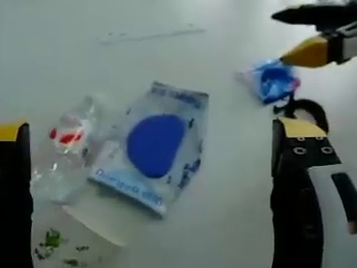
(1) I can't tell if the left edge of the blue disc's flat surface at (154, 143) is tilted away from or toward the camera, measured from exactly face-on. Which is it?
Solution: toward
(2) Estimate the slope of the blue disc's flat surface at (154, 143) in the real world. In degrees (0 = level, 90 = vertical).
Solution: 2 degrees
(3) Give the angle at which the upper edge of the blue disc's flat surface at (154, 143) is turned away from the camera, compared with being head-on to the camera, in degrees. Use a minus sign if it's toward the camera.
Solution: 29
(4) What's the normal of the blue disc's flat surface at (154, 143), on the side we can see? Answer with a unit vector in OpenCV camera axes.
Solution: (0.20, -0.53, -0.83)
